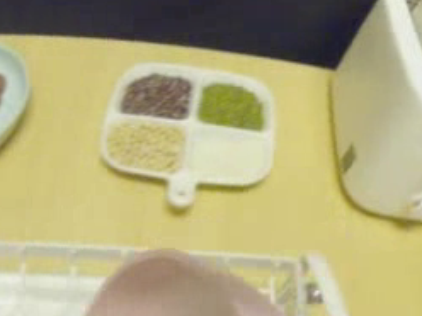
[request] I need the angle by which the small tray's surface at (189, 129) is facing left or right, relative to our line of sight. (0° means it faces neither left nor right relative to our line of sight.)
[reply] 12 deg right
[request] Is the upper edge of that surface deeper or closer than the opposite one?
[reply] deeper
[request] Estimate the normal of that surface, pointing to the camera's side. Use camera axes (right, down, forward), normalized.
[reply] [0.18, -0.64, -0.75]
